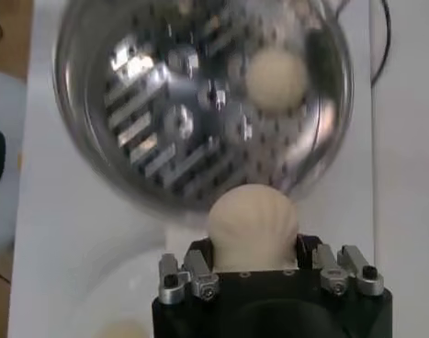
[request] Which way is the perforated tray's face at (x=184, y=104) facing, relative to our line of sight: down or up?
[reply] up
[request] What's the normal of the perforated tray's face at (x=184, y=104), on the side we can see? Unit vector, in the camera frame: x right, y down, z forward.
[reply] (0.09, -0.10, -0.99)
